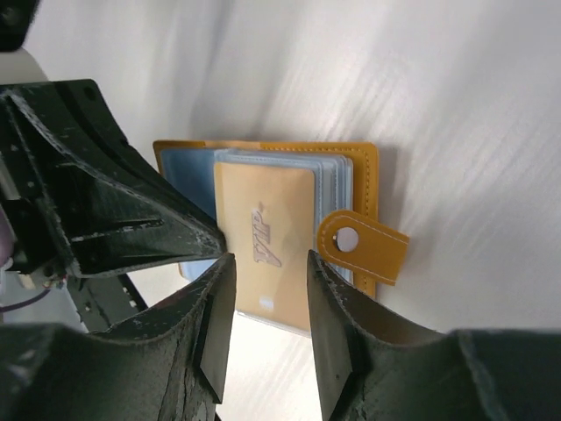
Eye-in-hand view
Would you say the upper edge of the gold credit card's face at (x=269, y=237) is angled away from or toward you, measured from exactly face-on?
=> Toward me.
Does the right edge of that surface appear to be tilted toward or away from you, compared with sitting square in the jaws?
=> Toward me.
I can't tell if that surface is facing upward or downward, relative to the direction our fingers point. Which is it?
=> Upward.
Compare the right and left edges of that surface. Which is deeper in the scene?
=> The left edge.
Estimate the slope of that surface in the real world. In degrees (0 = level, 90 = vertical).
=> 16°.
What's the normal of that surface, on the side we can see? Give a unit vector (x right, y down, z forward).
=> (-0.46, 0.28, -0.84)
